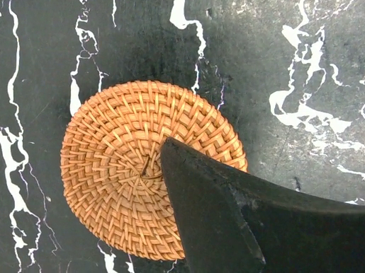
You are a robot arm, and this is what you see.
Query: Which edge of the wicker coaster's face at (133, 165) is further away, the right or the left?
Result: The left edge
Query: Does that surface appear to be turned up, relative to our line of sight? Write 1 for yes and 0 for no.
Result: 0
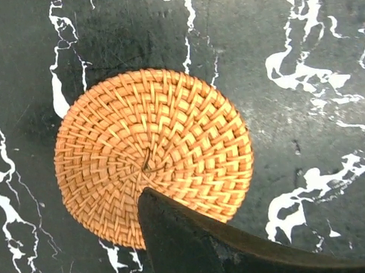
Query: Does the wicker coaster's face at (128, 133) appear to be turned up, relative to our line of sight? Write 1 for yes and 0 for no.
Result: 0
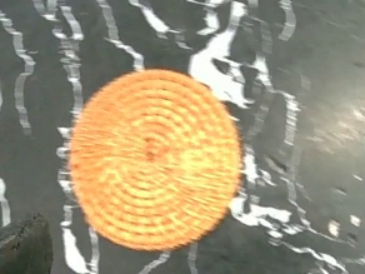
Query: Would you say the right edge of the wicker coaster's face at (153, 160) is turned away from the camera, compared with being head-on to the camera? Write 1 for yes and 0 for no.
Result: 0
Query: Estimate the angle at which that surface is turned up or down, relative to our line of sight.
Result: Up by 6°
